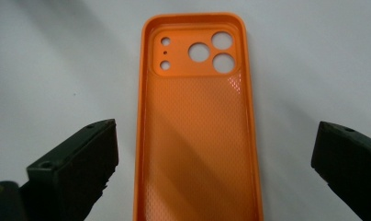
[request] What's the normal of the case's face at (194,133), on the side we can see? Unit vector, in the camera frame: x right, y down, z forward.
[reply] [-0.09, -0.26, -0.96]
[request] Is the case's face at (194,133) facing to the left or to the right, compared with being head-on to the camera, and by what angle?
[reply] Left by 3 degrees
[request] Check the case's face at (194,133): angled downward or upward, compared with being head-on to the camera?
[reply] Up
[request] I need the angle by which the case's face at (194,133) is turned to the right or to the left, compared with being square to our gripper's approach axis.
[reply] Left by 4 degrees
